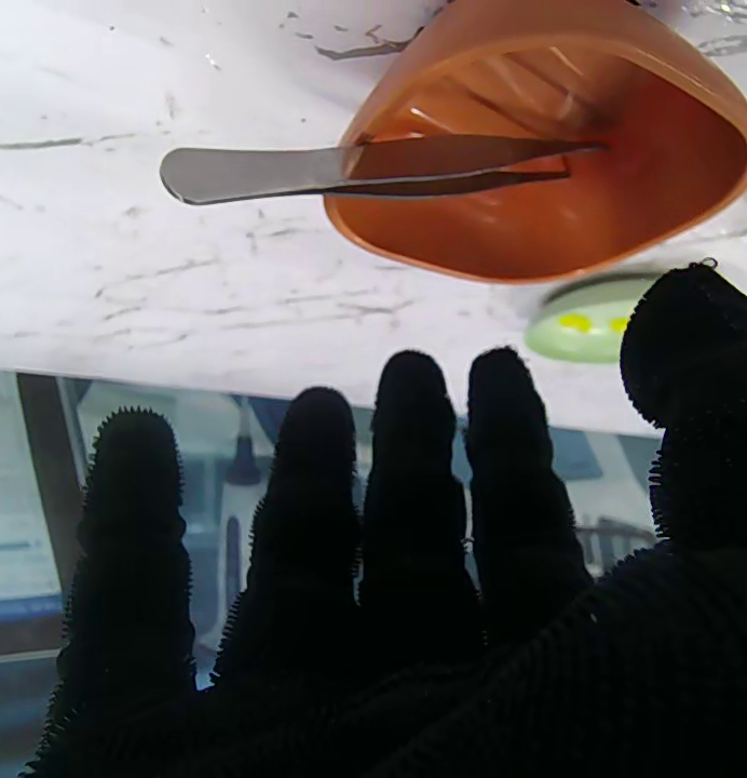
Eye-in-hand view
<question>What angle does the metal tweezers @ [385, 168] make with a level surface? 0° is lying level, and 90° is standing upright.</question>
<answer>25 degrees.</answer>
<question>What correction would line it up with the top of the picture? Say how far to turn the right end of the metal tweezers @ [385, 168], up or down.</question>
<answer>Turn it 3 degrees down.</answer>
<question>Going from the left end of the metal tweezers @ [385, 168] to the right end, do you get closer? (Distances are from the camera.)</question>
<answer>No.</answer>
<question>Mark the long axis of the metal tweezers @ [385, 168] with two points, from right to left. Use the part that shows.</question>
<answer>[602, 157] and [161, 181]</answer>
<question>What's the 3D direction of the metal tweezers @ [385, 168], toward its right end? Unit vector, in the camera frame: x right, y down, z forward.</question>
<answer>[0.81, -0.26, 0.52]</answer>
